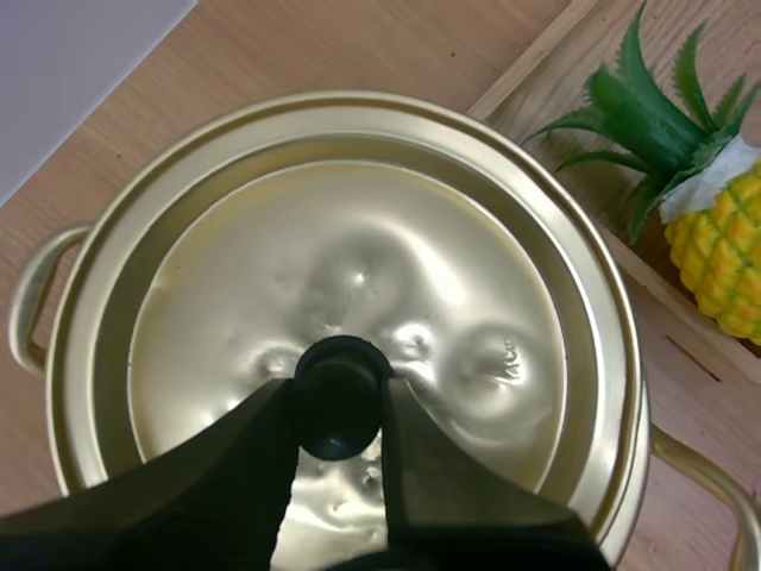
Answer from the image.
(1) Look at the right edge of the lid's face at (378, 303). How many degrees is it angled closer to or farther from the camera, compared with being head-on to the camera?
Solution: closer by 3°
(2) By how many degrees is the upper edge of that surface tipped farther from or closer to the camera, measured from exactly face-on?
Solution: closer by 2°
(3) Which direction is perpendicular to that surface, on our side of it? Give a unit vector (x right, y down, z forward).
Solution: x=-0.04, y=0.00, z=-1.00
